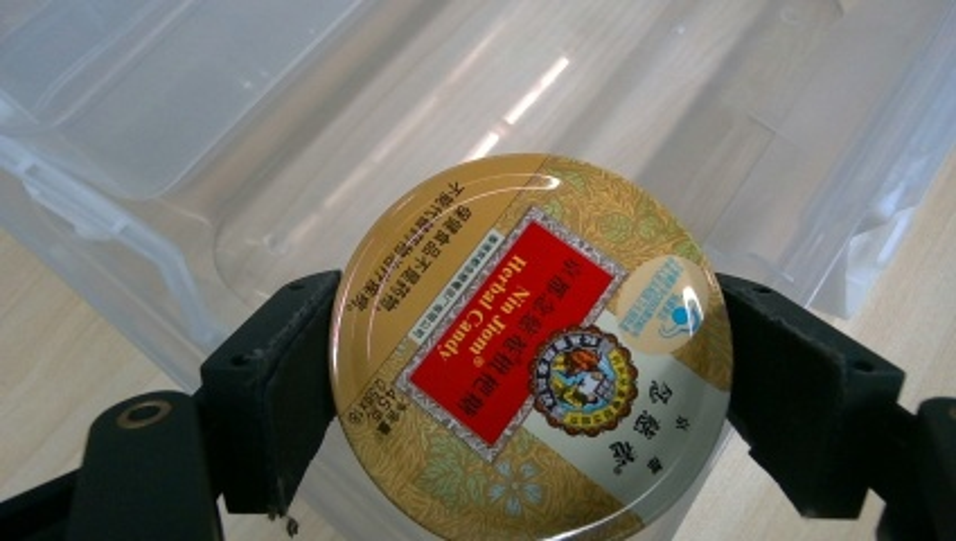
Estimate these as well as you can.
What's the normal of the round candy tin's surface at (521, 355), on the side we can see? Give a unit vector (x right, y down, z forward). [0.00, -0.17, -0.98]
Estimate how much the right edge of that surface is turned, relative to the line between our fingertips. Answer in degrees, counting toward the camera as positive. 0
